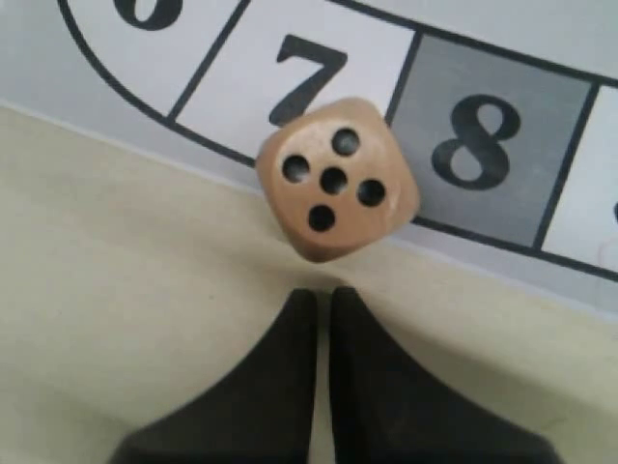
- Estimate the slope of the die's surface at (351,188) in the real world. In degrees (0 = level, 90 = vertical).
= 1°
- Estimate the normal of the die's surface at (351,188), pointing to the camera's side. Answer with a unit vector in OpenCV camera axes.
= (-0.08, 0.08, -0.99)
